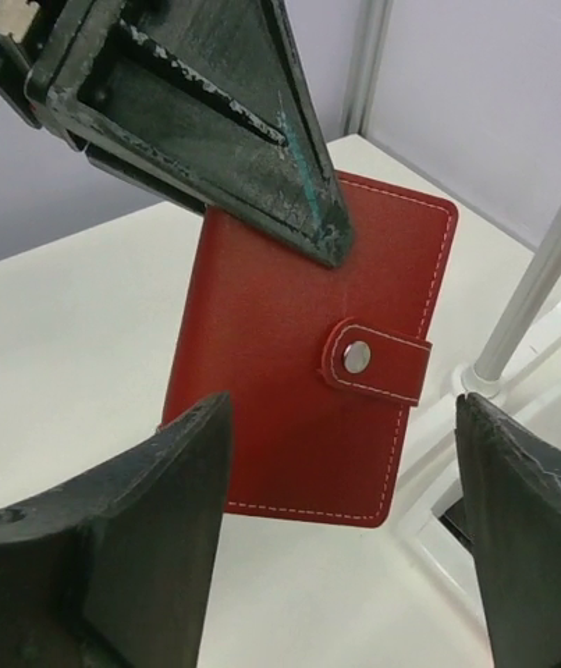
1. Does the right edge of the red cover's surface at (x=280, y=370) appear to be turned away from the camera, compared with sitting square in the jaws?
Yes.
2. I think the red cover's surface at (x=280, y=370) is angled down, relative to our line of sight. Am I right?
Yes.
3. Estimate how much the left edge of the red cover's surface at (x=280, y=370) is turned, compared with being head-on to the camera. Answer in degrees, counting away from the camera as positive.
-5
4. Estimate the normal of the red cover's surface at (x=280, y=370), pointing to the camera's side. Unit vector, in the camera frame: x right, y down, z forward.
(0.08, 0.09, -0.99)
